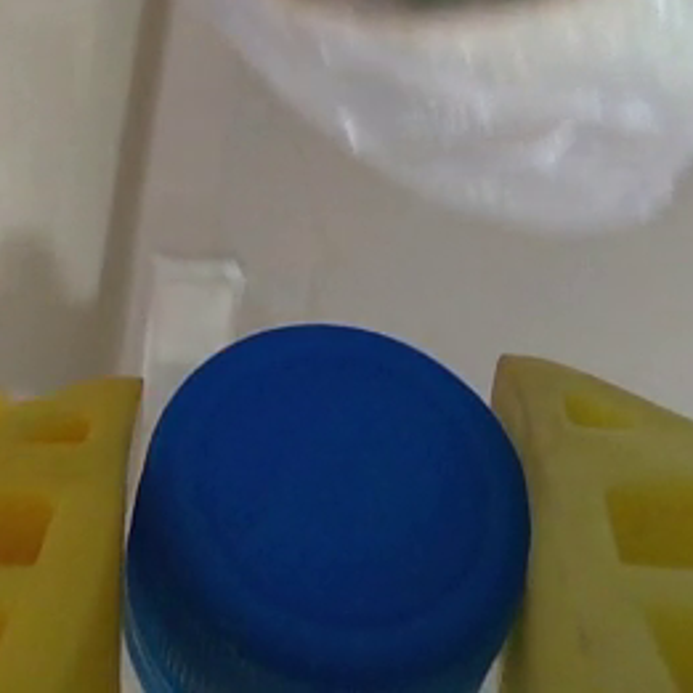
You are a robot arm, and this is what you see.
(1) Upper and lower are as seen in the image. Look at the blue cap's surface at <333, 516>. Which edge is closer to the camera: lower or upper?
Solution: The lower edge
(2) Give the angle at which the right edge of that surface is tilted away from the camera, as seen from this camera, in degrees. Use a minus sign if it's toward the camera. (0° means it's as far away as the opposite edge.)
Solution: 2
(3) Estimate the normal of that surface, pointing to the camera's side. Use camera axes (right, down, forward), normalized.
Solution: x=0.04, y=-0.53, z=-0.85
